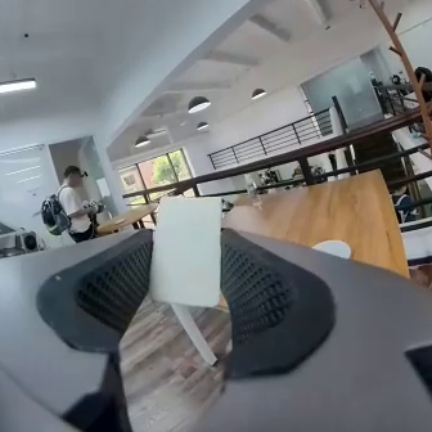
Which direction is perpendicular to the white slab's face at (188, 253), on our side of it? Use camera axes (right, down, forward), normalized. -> x=0.05, y=-0.01, z=-1.00
